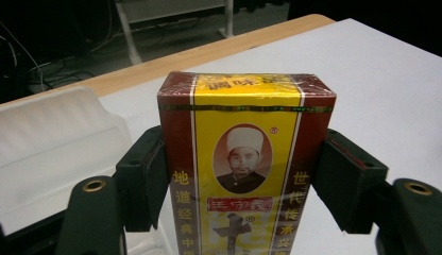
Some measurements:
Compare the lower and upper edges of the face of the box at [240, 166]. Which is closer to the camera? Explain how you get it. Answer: Normal (right, down, forward): x=0.02, y=0.43, z=-0.90
Result: upper
